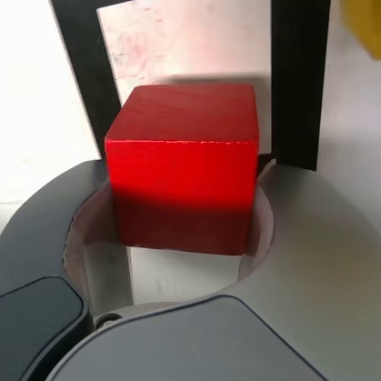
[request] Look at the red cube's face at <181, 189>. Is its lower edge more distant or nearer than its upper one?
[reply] more distant
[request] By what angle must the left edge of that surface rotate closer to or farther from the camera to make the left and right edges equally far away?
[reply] turn it 6° closer to the camera
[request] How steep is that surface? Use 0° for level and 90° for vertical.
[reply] 7°
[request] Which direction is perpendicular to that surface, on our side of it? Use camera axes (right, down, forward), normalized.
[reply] x=-0.06, y=0.51, z=-0.85
